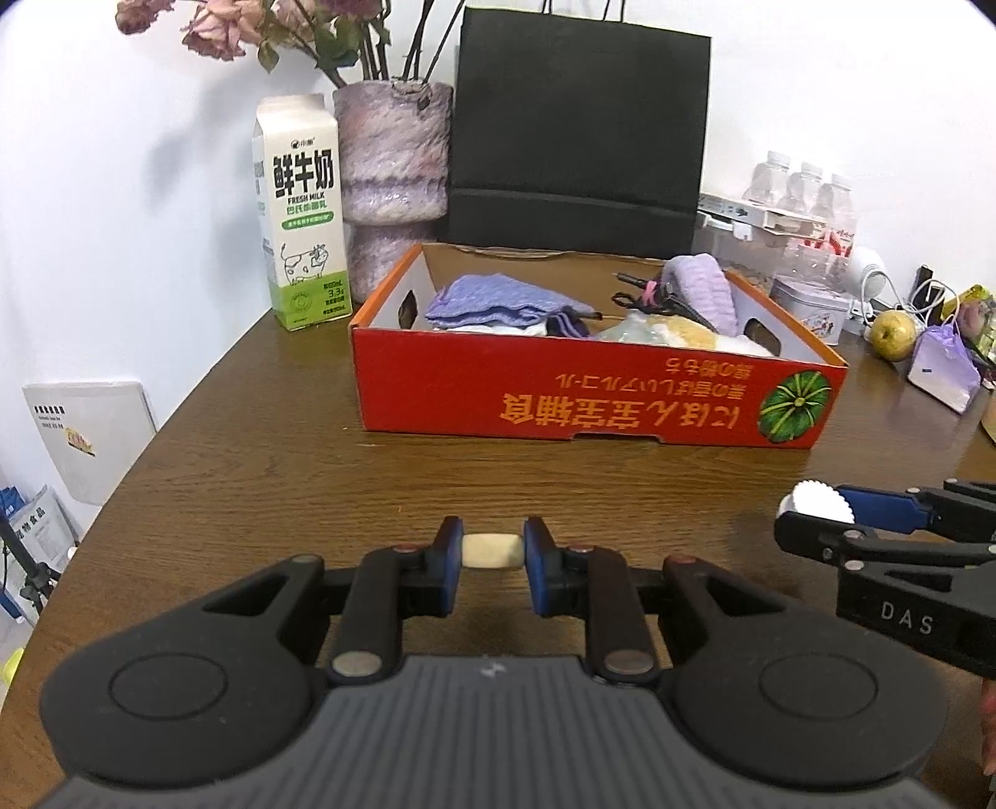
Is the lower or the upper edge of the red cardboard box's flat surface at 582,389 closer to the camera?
The upper edge
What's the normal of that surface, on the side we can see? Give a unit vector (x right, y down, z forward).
x=-0.02, y=0.57, z=-0.82
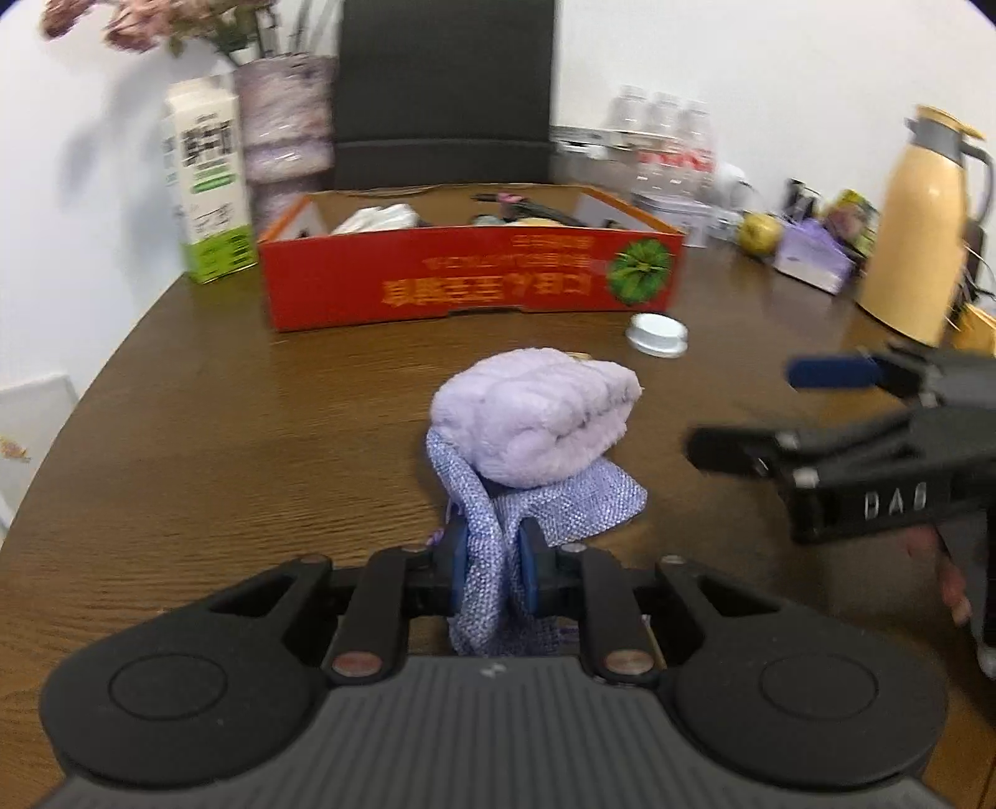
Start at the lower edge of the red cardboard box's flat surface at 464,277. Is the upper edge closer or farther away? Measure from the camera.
Closer
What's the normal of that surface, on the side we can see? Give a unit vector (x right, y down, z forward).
x=0.21, y=0.60, z=-0.77
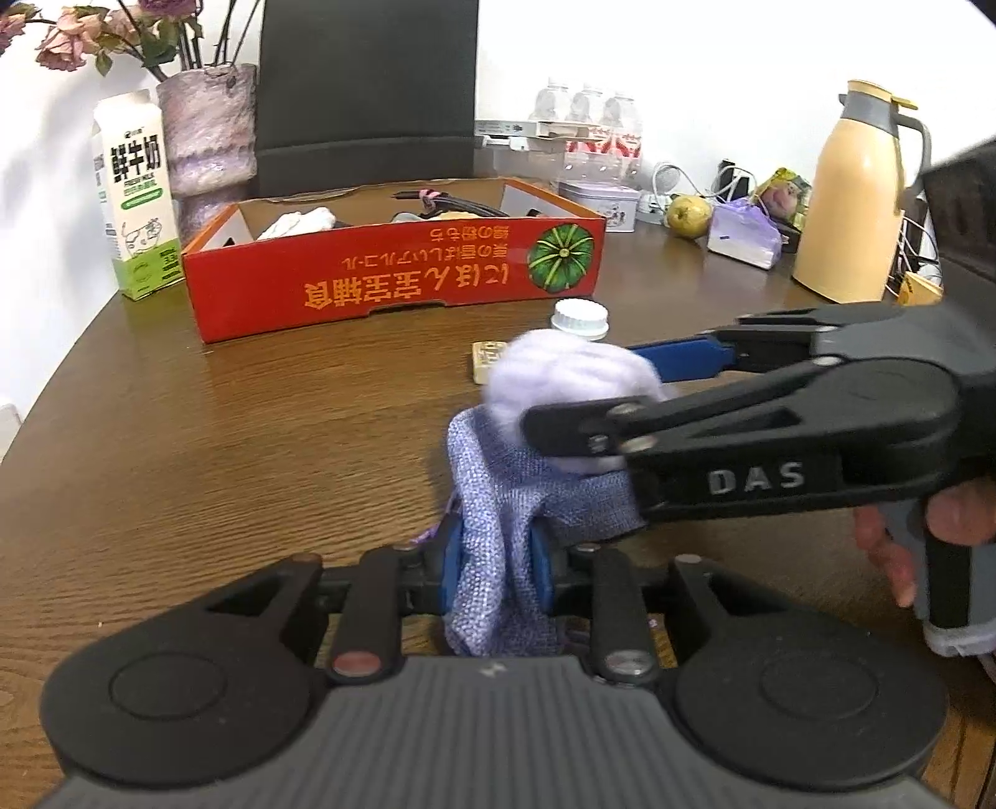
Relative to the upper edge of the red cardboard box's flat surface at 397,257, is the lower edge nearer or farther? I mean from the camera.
Farther
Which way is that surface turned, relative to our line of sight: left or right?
Right
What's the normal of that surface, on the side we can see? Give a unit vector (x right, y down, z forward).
x=0.33, y=0.59, z=-0.74
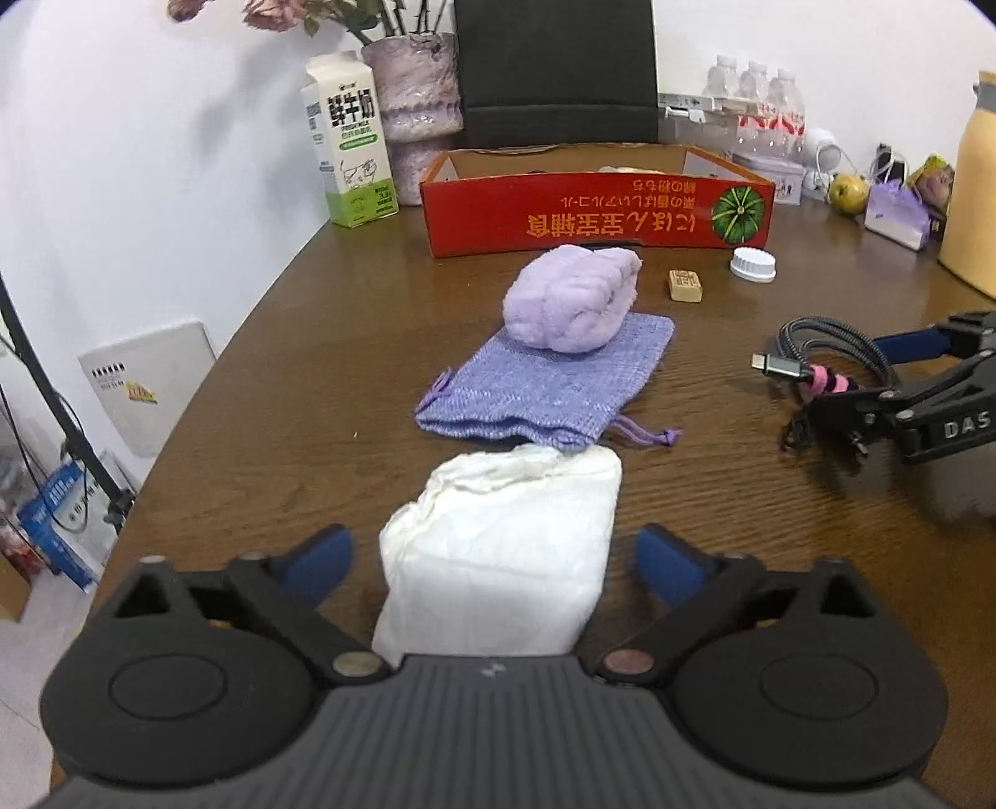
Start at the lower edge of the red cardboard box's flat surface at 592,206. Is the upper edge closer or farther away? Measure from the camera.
Closer
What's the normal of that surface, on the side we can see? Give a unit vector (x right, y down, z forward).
x=0.01, y=0.66, z=-0.75
